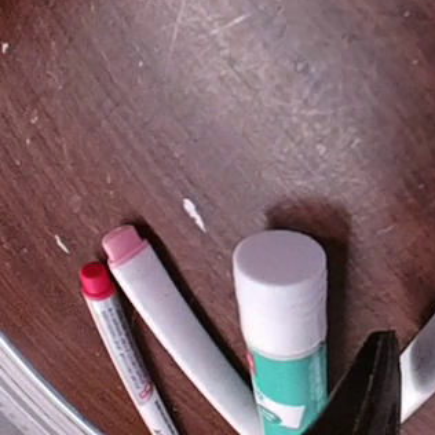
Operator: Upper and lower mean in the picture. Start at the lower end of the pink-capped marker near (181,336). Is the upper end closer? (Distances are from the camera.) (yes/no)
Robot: yes
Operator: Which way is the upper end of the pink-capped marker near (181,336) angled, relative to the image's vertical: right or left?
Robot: left
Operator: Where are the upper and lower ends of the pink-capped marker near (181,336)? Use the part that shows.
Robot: (112,231) and (263,432)
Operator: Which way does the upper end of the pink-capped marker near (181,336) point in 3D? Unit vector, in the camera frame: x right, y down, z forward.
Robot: (-0.46, -0.84, -0.29)
